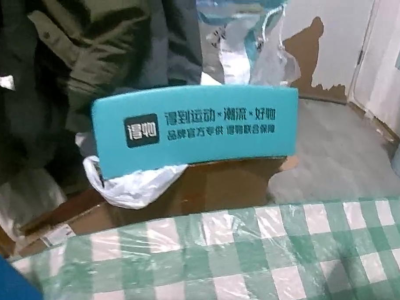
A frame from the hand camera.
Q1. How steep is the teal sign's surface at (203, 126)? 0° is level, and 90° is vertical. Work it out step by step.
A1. Normal (right, down, forward): (0.24, 0.23, -0.94)
Up: (0.08, -0.81, -0.58)
Result: 68°

